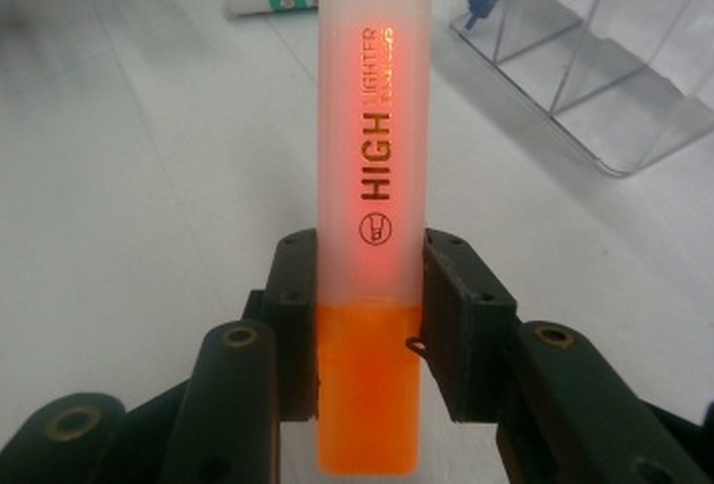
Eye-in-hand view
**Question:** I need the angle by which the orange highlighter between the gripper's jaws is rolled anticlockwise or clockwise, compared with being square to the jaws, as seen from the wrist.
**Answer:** 1 deg clockwise

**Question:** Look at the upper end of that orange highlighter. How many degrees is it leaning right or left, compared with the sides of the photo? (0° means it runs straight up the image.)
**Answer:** 2 deg right

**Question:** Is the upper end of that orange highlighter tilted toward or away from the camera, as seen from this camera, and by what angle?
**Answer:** 3 deg toward

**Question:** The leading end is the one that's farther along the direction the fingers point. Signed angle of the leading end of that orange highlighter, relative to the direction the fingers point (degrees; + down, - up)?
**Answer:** -75

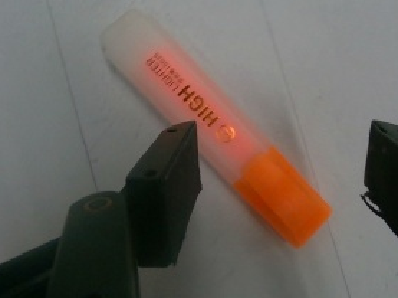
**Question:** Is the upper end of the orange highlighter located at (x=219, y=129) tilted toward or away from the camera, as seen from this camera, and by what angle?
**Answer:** 1 deg away

